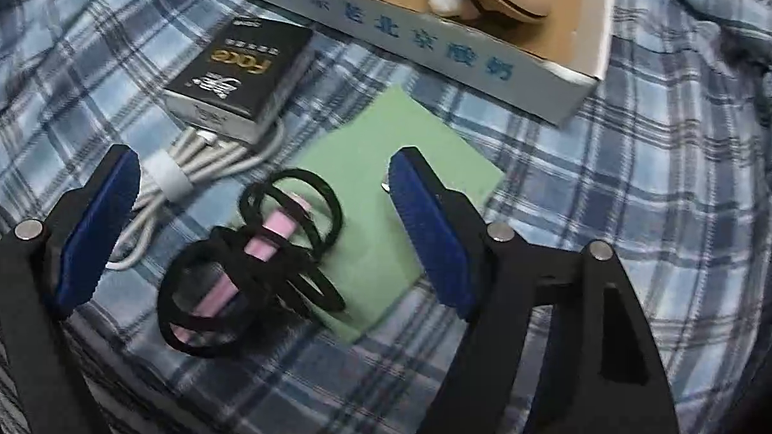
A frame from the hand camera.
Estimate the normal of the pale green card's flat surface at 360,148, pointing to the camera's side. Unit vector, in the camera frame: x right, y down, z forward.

[0.13, -0.20, -0.97]

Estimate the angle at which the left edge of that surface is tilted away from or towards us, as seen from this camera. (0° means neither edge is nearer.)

towards by 4 deg

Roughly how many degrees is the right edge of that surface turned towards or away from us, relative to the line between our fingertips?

towards by 10 deg

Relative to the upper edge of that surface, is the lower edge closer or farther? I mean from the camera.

closer

